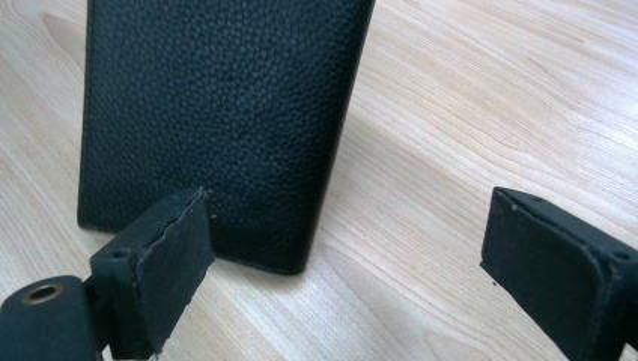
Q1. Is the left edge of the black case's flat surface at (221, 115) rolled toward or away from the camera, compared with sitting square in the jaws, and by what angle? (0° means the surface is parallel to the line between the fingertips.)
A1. 4° away

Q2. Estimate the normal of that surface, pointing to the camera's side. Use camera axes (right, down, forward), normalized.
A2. x=-0.06, y=0.18, z=-0.98

